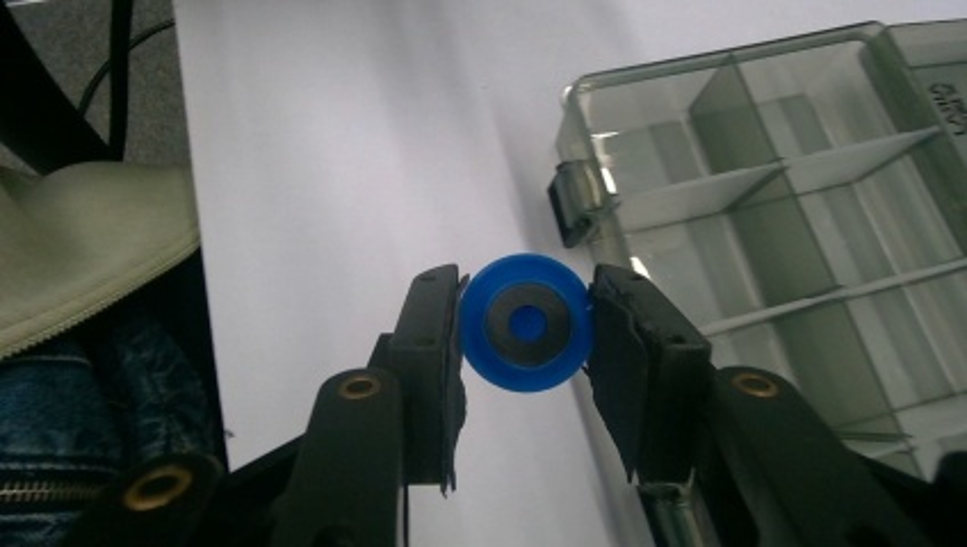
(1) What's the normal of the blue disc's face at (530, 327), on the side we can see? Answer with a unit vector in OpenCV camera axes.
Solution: [-0.03, 0.10, -0.99]
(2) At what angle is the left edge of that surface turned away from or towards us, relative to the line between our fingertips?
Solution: 2 degrees away from us.
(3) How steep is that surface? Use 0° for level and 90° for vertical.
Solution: 22 degrees.
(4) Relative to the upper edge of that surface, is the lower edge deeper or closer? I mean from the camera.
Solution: Deeper.
